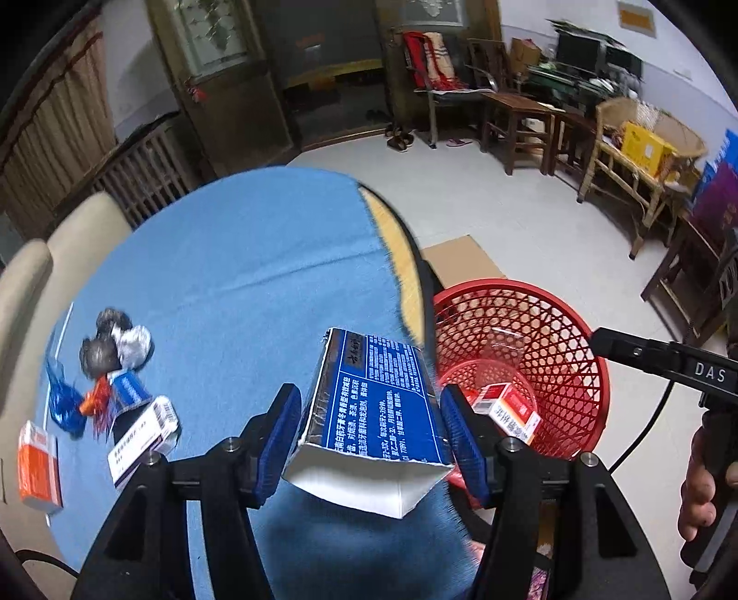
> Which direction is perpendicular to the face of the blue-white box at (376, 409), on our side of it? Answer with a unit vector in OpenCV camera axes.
[0.24, -0.89, -0.39]
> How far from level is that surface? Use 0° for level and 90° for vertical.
36°
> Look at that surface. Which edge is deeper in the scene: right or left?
right
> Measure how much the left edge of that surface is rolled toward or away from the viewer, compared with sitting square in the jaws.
toward by 13°
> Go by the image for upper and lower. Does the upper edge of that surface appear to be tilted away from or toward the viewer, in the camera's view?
away
